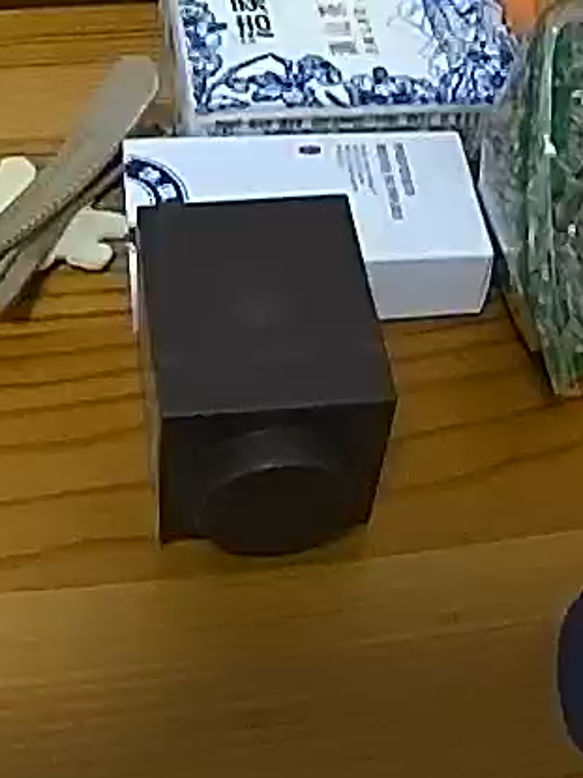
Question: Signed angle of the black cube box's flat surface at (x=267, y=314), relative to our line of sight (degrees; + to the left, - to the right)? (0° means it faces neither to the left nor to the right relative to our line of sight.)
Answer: -5

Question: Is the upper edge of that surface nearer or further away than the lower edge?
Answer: further away

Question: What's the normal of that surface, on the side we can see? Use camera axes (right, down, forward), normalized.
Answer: (0.08, -0.61, -0.79)

